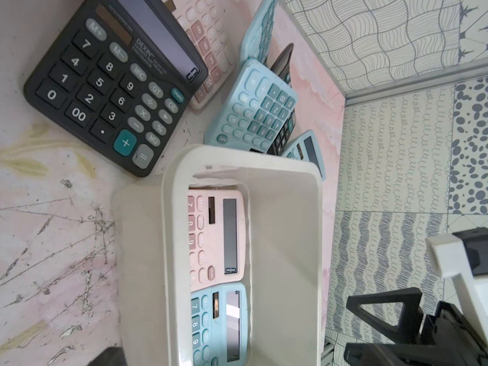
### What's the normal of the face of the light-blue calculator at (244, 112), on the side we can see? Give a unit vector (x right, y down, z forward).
[0.55, 0.61, -0.57]

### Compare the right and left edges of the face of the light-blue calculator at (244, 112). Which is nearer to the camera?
The left edge.

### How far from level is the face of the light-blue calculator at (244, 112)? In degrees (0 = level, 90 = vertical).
40°.

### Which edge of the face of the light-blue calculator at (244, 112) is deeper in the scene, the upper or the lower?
The lower edge.

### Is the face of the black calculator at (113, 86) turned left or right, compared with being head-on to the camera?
Right.

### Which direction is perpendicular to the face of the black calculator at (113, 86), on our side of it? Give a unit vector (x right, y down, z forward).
[0.72, 0.08, -0.69]

